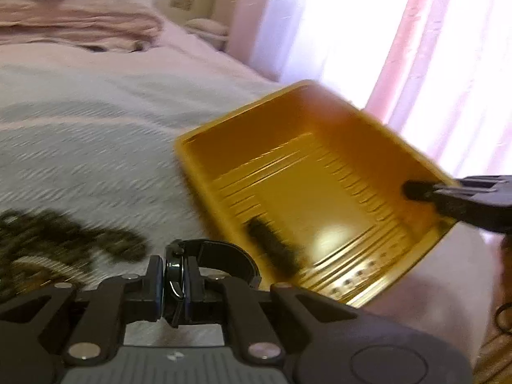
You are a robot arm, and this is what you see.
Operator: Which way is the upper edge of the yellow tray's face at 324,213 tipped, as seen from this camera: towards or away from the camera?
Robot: away
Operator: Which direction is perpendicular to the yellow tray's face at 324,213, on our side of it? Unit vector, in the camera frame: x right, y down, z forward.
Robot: x=-0.07, y=-0.67, z=-0.74
